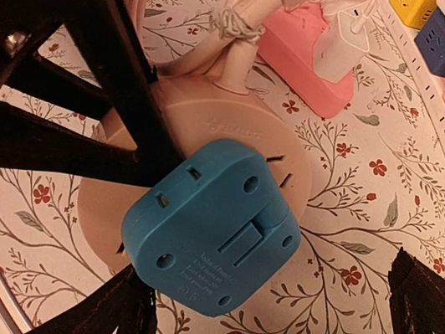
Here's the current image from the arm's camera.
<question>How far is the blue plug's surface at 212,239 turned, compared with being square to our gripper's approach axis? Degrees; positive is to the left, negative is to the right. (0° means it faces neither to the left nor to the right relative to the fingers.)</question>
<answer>-38</answer>
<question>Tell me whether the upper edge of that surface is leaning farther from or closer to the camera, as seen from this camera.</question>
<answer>closer</answer>
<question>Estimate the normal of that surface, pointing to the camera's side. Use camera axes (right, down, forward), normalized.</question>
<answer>[0.49, 0.38, -0.79]</answer>
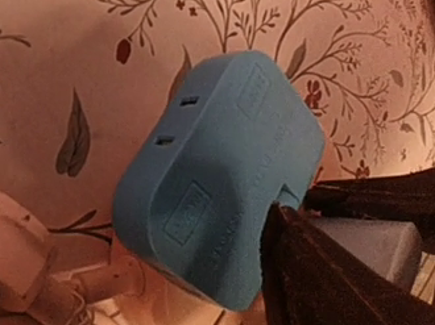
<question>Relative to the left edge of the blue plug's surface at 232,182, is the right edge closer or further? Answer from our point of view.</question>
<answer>further</answer>
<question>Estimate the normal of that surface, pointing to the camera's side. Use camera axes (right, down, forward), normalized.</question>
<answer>[0.71, 0.08, -0.70]</answer>
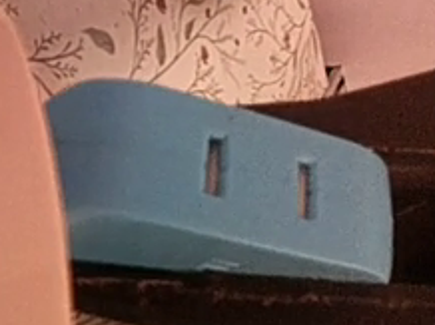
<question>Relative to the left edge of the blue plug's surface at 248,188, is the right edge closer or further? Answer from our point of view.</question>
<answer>further</answer>
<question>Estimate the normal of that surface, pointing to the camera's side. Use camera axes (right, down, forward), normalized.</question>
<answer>[0.47, -0.33, -0.82]</answer>
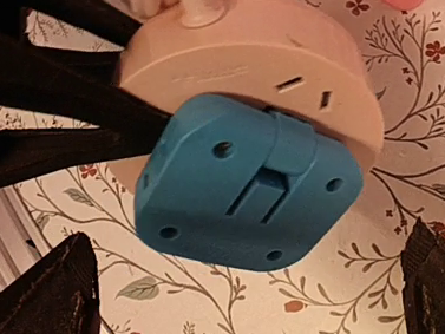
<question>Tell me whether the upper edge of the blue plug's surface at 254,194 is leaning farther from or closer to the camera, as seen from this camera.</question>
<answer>closer</answer>
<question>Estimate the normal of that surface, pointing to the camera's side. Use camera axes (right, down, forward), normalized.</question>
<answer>[0.12, 0.62, -0.78]</answer>
